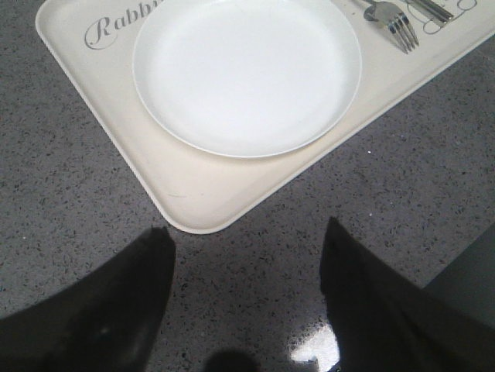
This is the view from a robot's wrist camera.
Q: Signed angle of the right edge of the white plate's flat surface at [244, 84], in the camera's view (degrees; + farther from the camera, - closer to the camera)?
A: 0
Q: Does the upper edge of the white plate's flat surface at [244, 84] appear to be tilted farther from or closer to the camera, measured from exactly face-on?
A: Farther from the camera.
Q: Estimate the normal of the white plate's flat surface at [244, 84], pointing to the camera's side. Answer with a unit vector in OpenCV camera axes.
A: [0.00, -0.36, -0.93]
